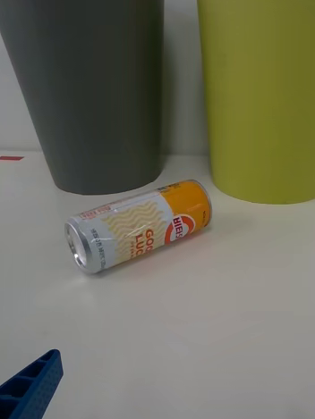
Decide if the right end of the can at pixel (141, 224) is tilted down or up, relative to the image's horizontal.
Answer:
up
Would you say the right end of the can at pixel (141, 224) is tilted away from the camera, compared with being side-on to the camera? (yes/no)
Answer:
yes
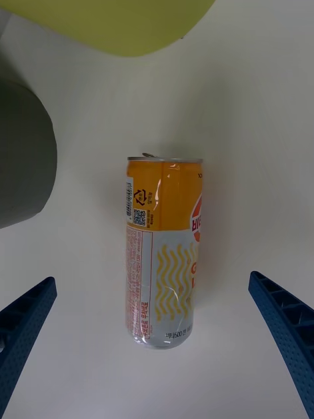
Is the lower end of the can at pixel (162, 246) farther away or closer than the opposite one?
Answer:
farther away
